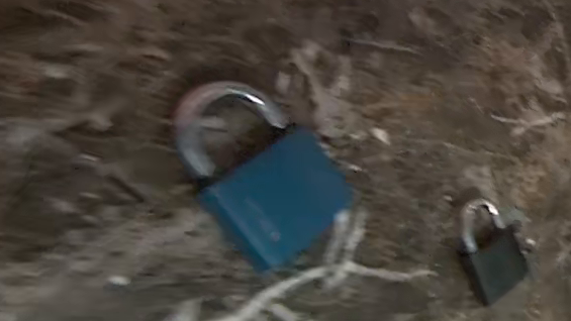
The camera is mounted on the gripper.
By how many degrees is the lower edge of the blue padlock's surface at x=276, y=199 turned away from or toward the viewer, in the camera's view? 8° toward the viewer.
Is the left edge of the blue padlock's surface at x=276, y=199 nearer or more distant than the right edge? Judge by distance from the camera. Nearer.
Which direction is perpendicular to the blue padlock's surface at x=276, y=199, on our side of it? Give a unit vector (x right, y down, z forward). [0.46, -0.16, -0.88]
